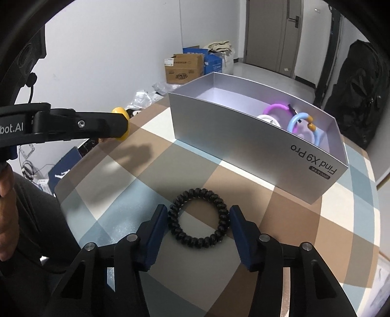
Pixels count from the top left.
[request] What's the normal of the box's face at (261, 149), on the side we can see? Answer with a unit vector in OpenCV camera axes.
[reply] (-0.56, 0.62, -0.54)
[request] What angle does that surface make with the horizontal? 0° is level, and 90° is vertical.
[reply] 89°
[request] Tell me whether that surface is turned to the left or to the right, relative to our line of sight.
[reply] left
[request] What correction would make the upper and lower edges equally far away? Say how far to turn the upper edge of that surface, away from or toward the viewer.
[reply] turn it away from the viewer by 37°
